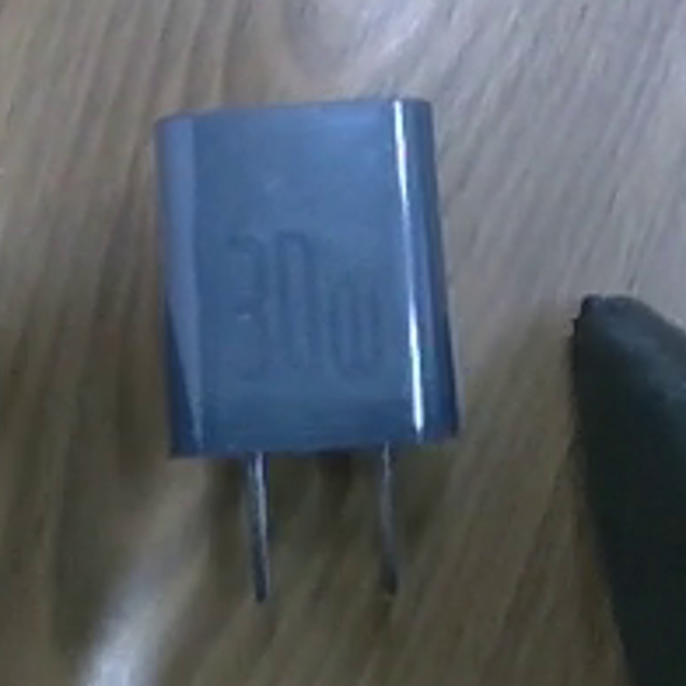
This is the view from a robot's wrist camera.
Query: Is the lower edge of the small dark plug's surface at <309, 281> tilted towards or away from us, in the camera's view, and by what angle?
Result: 4 degrees towards us.
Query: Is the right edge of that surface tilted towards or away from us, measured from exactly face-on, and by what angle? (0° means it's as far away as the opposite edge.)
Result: 2 degrees towards us.
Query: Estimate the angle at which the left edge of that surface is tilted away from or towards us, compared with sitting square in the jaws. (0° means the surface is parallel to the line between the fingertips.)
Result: 1 degree away from us.
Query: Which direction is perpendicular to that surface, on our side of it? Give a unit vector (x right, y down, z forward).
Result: x=-0.02, y=-0.03, z=-1.00
